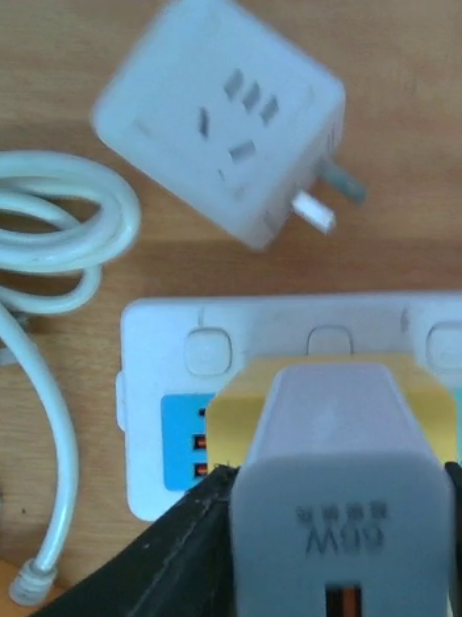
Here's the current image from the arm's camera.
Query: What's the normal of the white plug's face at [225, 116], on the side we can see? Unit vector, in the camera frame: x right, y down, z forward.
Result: x=-0.19, y=0.02, z=-0.98
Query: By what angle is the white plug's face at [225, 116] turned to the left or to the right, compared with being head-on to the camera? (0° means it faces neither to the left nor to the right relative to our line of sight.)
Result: 11° to the left
